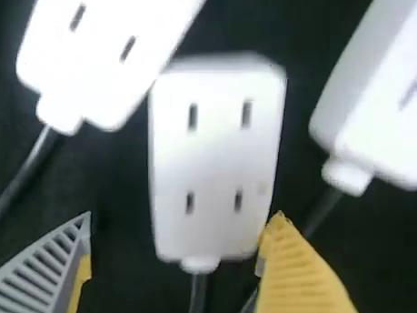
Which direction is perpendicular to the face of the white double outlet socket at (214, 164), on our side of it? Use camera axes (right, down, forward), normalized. [0.22, 0.38, -0.90]
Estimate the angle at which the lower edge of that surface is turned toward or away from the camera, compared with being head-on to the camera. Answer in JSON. {"direction": "away", "degrees": 24}
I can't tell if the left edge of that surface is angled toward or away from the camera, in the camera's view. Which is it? Toward.
